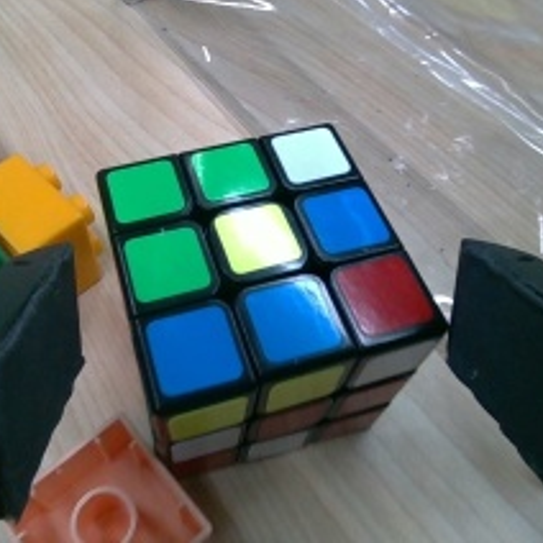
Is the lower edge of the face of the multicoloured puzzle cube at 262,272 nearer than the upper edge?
yes
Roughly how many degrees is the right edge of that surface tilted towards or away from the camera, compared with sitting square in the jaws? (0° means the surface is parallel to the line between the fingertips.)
away from the camera by 1°
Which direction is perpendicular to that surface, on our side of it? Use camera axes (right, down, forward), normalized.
(0.10, -0.47, -0.88)
